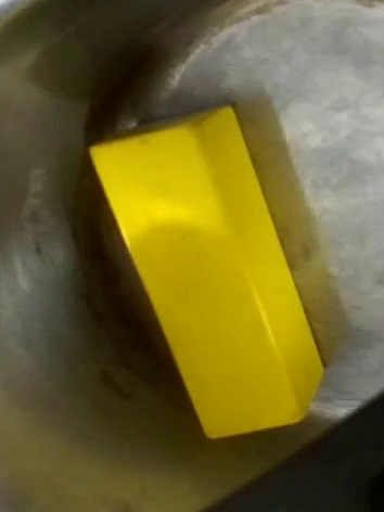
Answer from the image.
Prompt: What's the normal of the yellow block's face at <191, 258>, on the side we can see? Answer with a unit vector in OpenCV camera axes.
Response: [-0.27, 0.33, -0.90]

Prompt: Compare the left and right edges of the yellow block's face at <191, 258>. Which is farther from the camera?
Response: the left edge

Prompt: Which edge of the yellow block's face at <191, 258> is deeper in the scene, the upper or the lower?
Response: the lower edge

